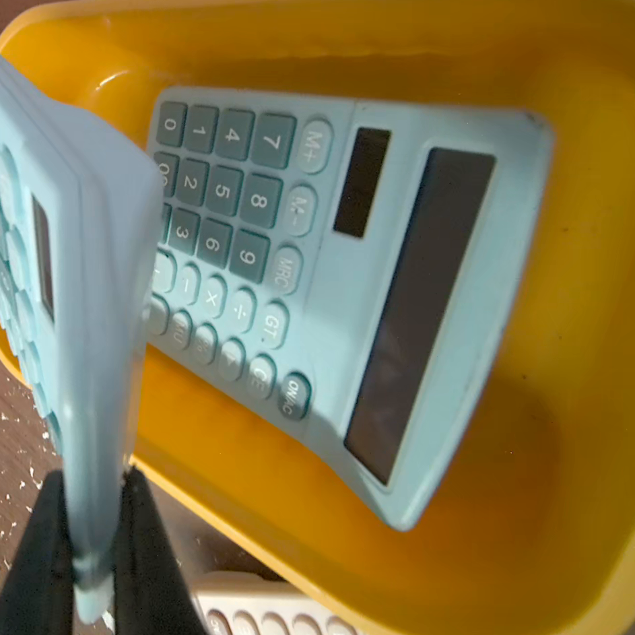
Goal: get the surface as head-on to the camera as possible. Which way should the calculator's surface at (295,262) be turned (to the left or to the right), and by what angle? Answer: turn it 27 degrees right
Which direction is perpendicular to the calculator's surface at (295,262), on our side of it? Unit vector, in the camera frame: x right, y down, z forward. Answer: [-0.43, 0.19, -0.88]
